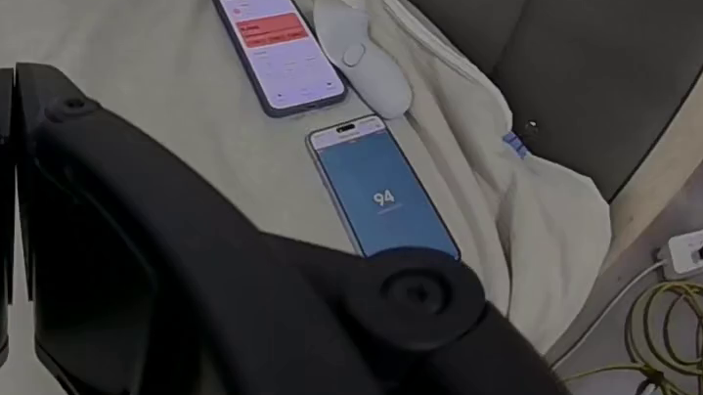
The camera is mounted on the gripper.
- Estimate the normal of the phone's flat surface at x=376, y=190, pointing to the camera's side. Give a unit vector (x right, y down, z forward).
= [0.24, -0.52, -0.82]
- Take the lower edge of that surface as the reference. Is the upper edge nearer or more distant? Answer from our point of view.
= More distant.
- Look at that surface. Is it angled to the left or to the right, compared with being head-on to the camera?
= Right.
